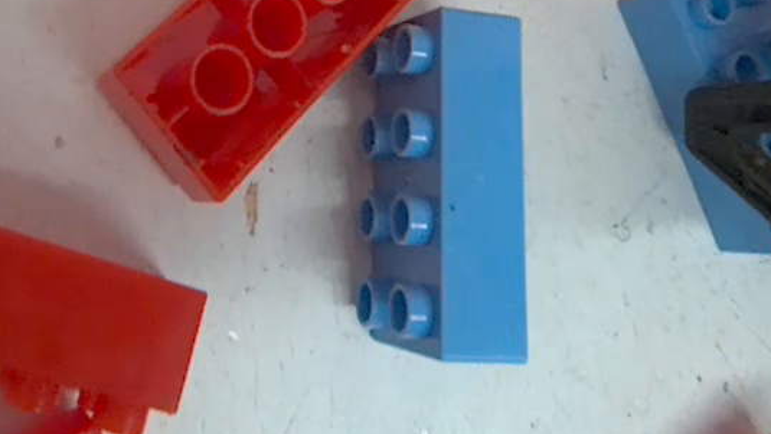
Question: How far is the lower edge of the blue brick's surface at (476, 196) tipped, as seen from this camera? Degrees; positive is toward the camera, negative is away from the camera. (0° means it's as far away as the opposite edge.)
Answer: 1

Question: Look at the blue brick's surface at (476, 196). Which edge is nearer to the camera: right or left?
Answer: Left

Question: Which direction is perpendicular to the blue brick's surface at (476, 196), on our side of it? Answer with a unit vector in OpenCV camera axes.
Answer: (0.44, 0.01, -0.90)

